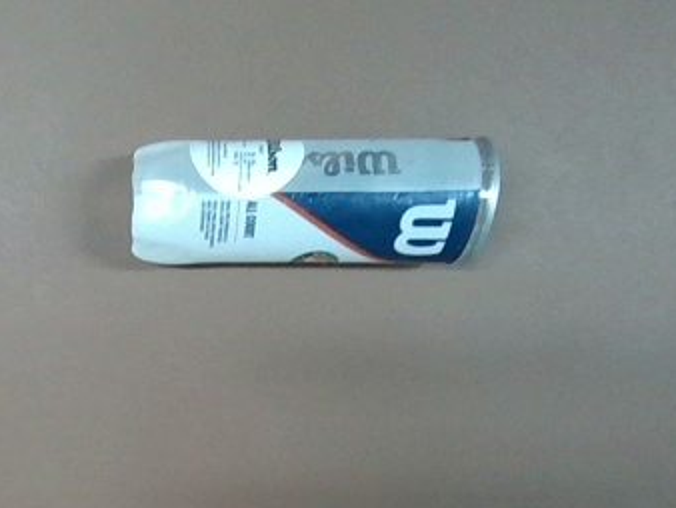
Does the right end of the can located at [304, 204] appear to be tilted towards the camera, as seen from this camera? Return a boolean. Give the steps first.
Ends: right [497, 200]; left [132, 207]
Axis, left to right (right, down, forward): (0.97, 0.03, 0.23)
Result: False
